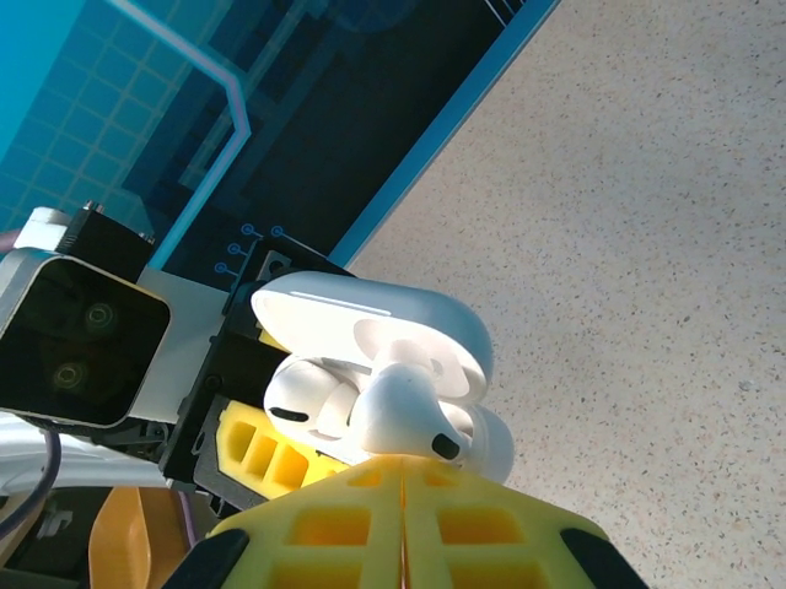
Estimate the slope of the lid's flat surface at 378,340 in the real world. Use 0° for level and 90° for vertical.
62°.
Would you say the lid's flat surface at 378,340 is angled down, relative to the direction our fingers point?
Yep.
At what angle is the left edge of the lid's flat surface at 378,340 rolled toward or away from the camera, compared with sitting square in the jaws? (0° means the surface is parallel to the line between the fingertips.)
27° away from the camera.
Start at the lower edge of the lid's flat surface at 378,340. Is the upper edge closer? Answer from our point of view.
Yep.
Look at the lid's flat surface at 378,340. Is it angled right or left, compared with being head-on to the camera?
Left.
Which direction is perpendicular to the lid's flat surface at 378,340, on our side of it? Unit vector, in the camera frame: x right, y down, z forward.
[-0.45, 0.66, -0.61]
